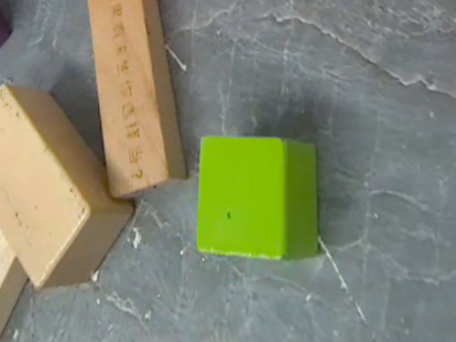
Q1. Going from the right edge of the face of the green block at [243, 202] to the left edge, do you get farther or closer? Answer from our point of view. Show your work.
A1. Normal (right, down, forward): [-0.40, -0.03, -0.92]
Result: farther

